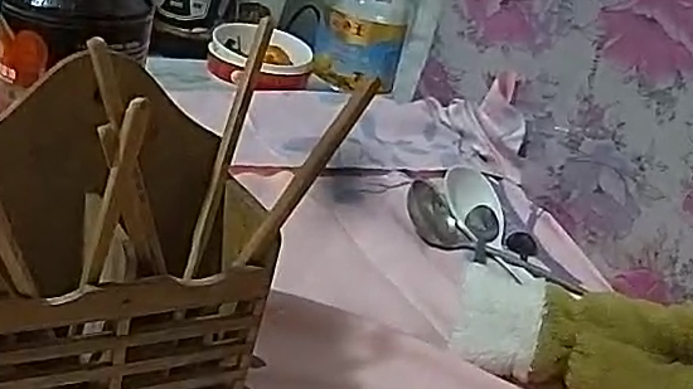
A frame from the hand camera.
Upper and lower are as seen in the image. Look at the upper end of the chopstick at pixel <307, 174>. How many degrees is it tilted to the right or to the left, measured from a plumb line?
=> 19° to the right.
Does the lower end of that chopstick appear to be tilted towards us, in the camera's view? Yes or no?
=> No.
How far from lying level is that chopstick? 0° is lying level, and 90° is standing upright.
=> 71°.
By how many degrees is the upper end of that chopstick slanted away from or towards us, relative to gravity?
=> 4° towards us.
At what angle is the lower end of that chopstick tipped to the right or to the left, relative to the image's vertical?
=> 35° to the left.
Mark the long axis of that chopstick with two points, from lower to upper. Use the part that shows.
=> <238, 269> and <375, 77>
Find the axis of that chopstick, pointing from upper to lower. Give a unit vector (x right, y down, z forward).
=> x=-0.55, y=0.71, z=0.44
